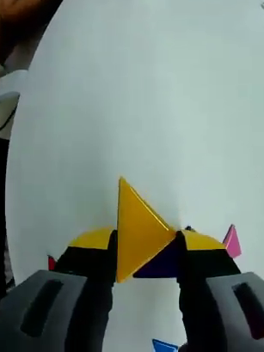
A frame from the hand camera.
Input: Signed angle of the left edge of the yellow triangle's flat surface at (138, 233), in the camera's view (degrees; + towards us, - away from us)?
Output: -1
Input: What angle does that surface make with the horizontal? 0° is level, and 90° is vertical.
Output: 0°
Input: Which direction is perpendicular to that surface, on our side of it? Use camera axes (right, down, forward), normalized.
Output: x=-0.06, y=-0.17, z=-0.98
